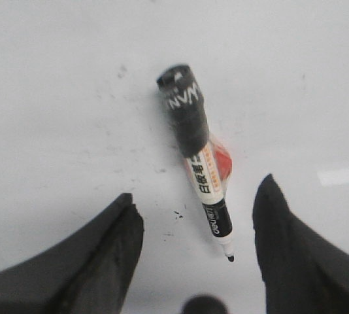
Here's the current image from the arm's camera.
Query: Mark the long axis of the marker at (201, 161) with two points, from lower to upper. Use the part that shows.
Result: (231, 261) and (173, 66)
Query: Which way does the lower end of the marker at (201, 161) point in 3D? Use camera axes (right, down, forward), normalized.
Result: [0.28, 0.80, 0.53]
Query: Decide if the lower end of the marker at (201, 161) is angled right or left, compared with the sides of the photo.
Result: Right
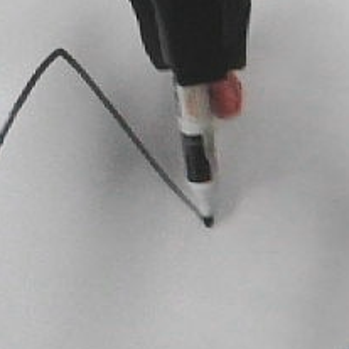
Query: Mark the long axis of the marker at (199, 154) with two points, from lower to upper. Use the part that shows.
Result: (207, 227) and (191, 83)
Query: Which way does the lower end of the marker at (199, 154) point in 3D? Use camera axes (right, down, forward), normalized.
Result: [0.11, 0.72, 0.69]
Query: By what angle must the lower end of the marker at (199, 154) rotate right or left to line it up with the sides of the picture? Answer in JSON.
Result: {"turn": "left", "degrees": 6}
